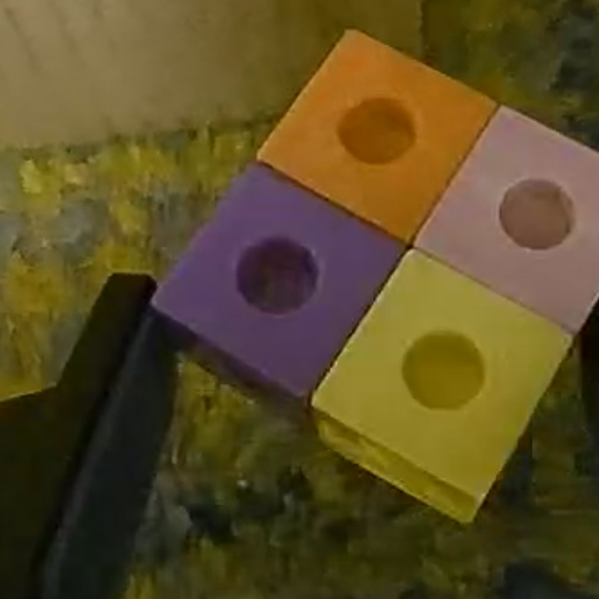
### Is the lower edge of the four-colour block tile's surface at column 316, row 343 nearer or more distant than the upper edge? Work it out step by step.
Normal (right, down, forward): [-0.10, -0.36, -0.93]
Result: Nearer.

